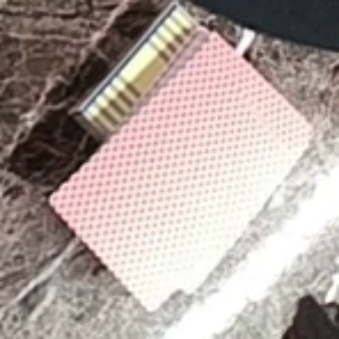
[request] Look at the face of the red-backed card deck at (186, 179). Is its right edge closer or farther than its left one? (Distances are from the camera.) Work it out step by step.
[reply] Normal (right, down, forward): x=0.36, y=-0.02, z=-0.93
Result: farther
